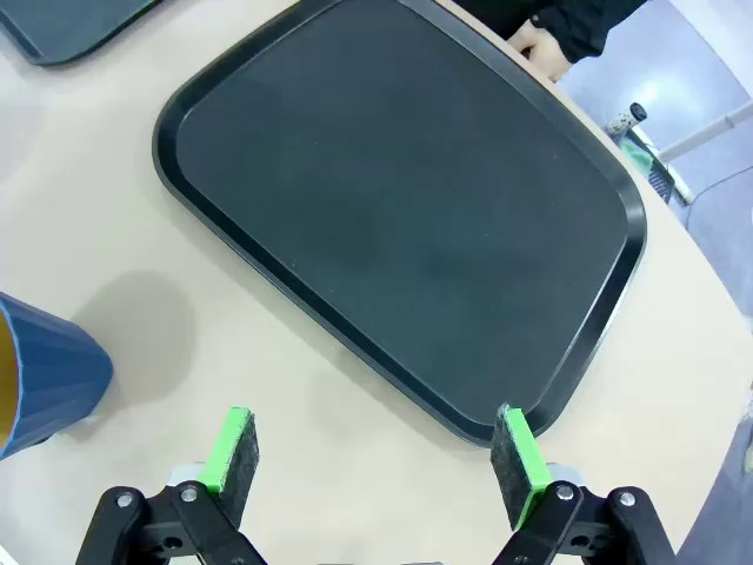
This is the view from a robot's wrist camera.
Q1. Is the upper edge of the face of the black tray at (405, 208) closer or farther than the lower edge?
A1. farther

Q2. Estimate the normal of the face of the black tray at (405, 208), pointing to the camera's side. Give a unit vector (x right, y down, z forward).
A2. x=0.20, y=-0.17, z=-0.97

